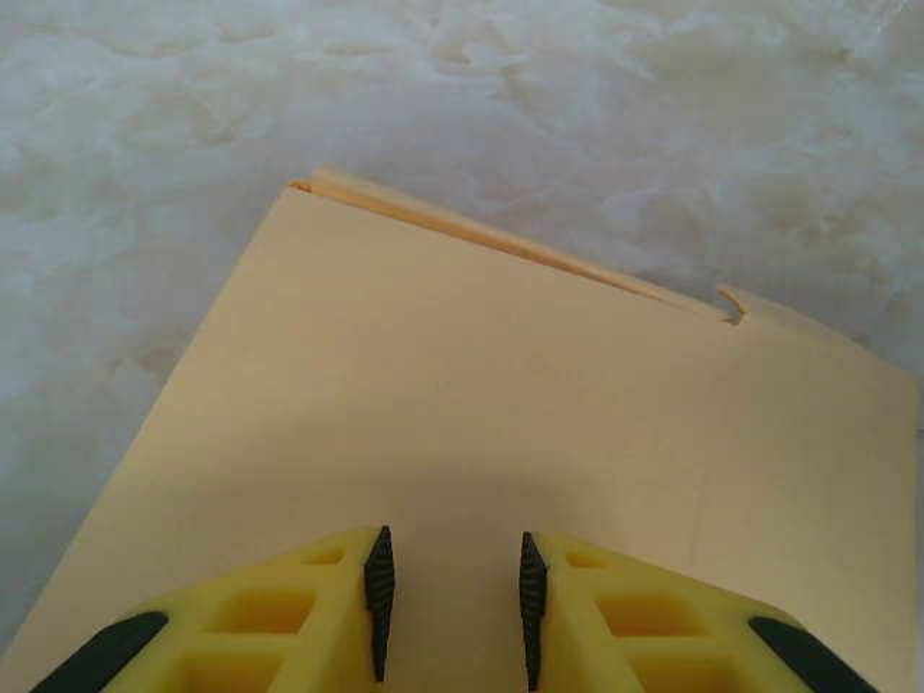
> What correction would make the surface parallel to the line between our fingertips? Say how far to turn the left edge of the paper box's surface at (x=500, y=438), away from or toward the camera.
Turn it 3 deg away from the camera
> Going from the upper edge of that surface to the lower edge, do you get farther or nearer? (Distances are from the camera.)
Nearer
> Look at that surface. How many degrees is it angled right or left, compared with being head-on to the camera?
8 deg right
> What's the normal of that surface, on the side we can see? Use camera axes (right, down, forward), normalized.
x=0.07, y=-0.34, z=-0.94
